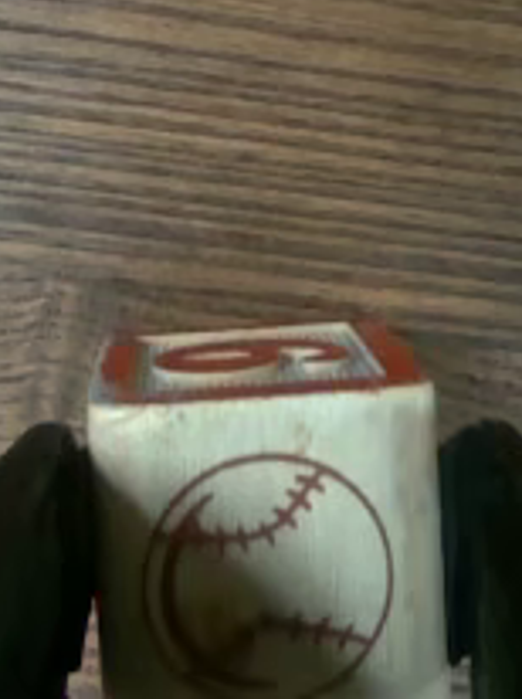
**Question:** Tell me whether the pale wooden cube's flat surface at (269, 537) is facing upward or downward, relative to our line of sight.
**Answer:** down

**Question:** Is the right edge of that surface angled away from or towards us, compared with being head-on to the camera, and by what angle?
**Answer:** away by 4 degrees

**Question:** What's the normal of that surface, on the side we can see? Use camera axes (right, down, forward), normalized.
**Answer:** x=0.05, y=0.20, z=-0.98

